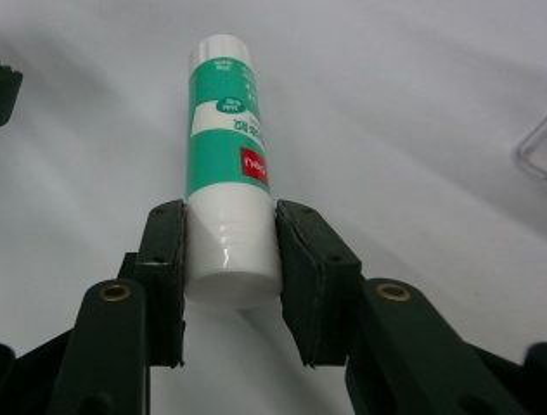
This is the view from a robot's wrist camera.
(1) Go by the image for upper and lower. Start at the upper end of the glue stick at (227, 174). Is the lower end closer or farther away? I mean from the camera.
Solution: Closer
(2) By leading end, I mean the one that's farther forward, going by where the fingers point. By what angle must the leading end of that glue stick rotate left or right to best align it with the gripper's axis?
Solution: Turn it right by 1 degree
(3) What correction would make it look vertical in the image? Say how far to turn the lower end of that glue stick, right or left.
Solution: Turn it left by 5 degrees
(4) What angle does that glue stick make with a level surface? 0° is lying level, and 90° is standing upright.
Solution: 6 degrees
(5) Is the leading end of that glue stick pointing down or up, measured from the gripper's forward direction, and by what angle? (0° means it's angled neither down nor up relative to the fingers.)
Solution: Up by 35 degrees
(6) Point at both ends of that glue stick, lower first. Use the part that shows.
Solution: (238, 307) and (215, 35)
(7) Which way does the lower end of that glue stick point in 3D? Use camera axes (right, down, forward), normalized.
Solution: [0.14, 0.80, -0.58]
